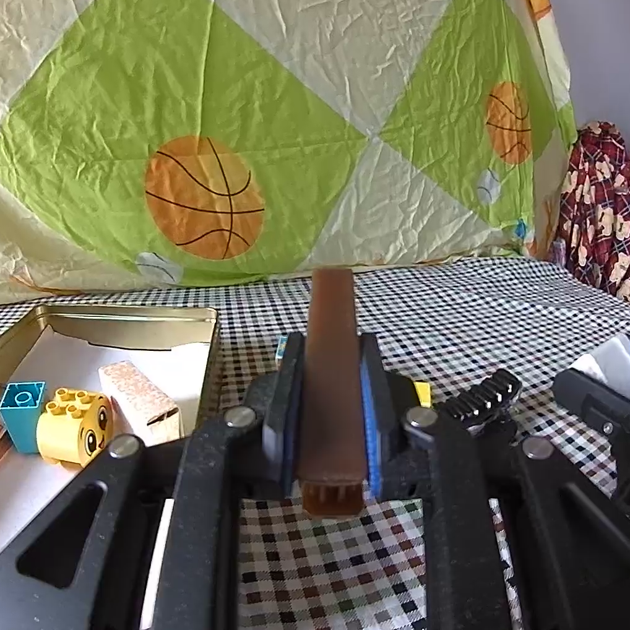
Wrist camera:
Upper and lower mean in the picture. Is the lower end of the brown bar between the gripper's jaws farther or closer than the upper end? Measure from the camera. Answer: Closer.
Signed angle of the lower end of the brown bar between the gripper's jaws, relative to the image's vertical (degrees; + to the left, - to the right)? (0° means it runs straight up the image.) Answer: 1
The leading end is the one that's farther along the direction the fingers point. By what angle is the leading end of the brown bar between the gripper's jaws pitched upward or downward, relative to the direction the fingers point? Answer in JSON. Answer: {"direction": "up", "degrees": 15}
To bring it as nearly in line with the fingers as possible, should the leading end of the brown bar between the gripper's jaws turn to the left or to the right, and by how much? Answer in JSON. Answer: {"turn": "left", "degrees": 1}
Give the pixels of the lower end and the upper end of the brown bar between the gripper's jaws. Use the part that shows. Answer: (329, 516) and (333, 268)
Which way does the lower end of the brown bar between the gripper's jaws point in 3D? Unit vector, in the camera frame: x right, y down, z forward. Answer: [-0.05, 0.64, -0.77]
